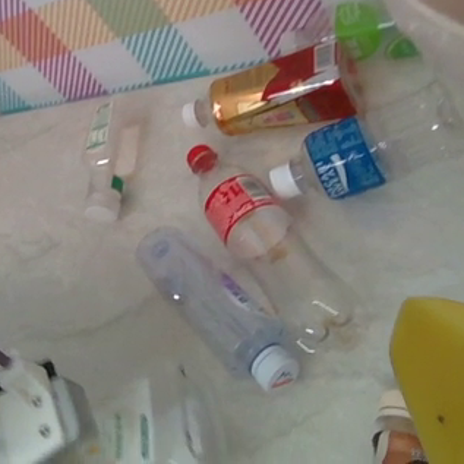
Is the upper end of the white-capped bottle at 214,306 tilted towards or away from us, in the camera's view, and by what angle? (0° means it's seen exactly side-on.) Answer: 35 degrees away
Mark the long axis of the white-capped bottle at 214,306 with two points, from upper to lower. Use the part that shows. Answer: 147,236 and 290,384
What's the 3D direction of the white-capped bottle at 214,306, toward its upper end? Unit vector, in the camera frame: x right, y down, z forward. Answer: [-0.61, -0.50, 0.61]
